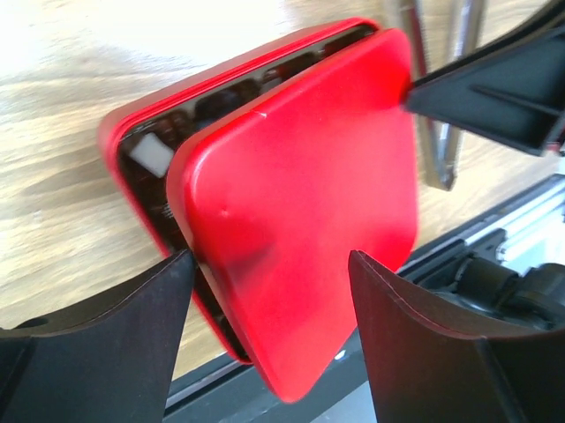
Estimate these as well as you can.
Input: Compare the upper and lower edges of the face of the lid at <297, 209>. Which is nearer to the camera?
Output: Upper
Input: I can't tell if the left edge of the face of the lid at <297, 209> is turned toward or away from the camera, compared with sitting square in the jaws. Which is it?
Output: Toward
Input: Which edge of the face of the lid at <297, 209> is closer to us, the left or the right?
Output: Left
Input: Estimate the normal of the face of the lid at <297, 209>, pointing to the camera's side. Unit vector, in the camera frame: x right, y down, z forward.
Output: x=0.69, y=0.21, z=-0.69
